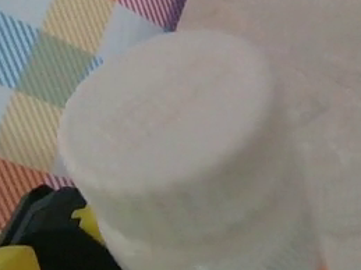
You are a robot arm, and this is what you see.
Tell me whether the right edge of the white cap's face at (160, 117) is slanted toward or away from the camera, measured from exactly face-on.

toward

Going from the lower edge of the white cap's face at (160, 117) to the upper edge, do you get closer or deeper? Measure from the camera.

deeper

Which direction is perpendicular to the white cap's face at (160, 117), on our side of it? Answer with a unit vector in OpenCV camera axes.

x=-0.27, y=-0.66, z=-0.70

